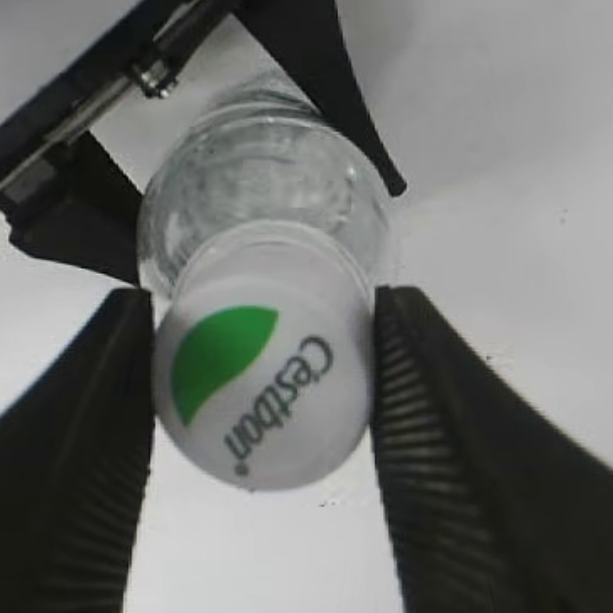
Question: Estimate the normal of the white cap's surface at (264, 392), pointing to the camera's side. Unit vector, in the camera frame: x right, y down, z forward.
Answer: (-0.09, 0.29, -0.95)

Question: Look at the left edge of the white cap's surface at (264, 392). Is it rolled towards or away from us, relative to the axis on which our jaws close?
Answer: away

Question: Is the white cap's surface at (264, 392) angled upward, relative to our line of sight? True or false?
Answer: false

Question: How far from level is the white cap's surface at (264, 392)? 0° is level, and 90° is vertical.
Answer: 10°

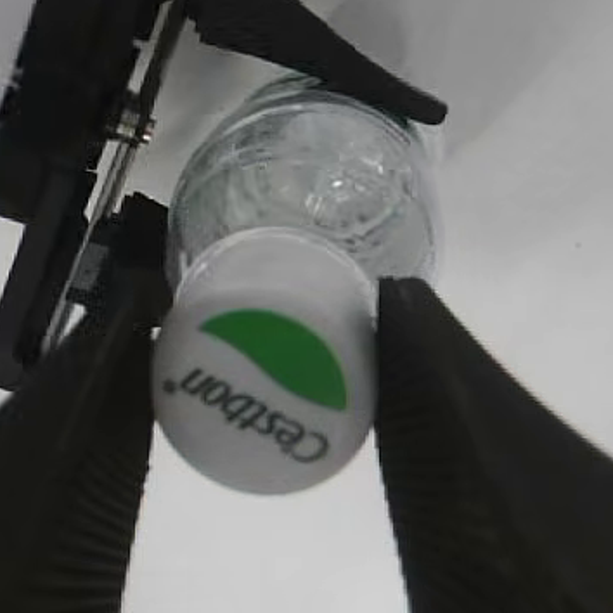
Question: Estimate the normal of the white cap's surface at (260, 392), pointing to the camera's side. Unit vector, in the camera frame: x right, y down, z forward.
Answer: (0.05, 0.33, -0.94)

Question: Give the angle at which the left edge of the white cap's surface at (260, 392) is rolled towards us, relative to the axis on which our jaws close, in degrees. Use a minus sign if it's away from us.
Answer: -1

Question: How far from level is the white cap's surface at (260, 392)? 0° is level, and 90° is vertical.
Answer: 7°

